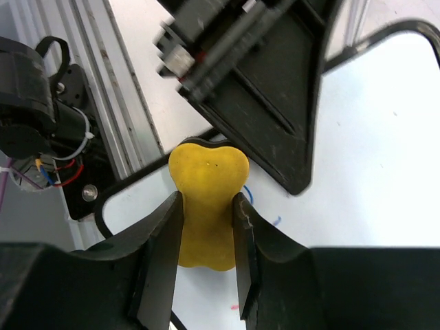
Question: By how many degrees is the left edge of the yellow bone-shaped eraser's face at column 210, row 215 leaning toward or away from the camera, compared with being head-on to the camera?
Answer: 3° away.

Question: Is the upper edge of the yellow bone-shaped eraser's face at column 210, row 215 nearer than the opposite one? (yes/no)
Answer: Yes.

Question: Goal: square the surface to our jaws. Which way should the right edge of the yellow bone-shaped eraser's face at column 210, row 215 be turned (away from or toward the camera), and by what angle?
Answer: Turn it 1° away from the camera.

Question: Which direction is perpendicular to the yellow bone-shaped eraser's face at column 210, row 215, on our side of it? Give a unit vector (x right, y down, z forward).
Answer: (-0.02, 0.35, -0.94)

